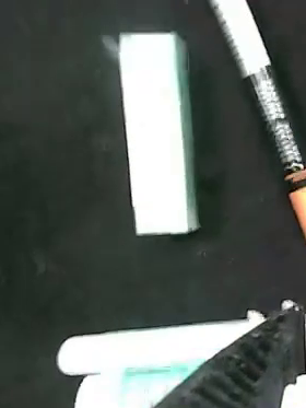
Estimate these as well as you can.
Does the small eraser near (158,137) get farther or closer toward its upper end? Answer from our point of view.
Farther
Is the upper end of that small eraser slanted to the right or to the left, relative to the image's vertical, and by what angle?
3° left
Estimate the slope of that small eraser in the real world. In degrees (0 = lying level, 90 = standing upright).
3°
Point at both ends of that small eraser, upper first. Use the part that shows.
(153,32) and (162,234)
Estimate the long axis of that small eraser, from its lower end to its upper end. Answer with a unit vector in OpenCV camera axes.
x=-0.02, y=-0.99, z=0.13
